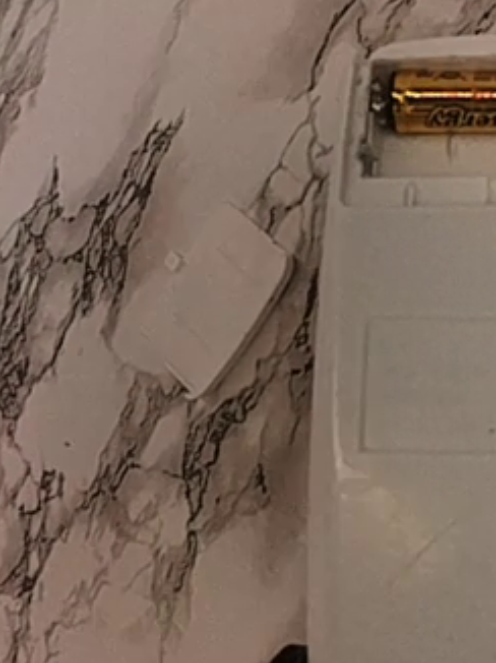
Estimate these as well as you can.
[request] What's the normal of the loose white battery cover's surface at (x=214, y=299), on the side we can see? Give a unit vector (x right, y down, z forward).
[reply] x=-0.53, y=-0.08, z=-0.84
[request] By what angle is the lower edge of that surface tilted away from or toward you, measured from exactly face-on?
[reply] 8 deg toward
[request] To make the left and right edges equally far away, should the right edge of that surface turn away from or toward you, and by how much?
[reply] turn it 35 deg away from me
